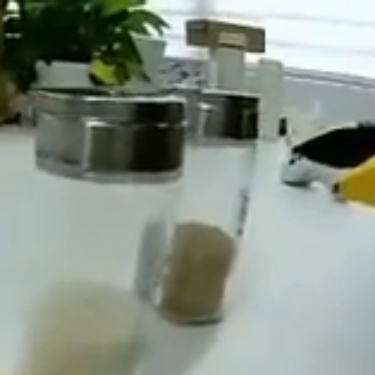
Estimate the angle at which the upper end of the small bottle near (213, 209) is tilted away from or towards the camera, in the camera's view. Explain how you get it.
Ends: upper (228, 91); lower (185, 325)
Axis, lower to upper (right, down, forward): (0.15, -0.96, -0.21)
Result: Towards the camera by 15°

